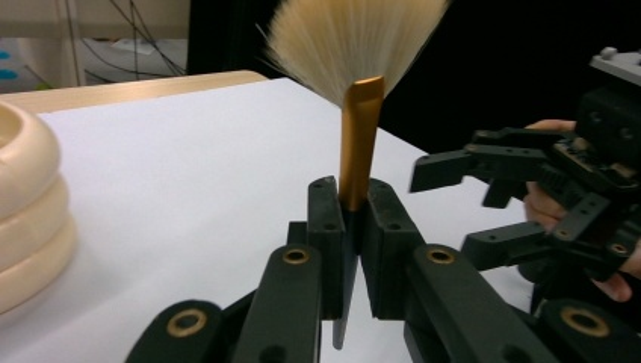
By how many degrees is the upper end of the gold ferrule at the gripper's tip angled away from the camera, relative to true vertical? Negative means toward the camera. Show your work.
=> Ends: upper (364, 76); lower (352, 211)
Axis, lower to upper (right, down, forward): [0.01, -0.82, -0.57]
Up: [0.27, -0.79, -0.55]
Result: -4
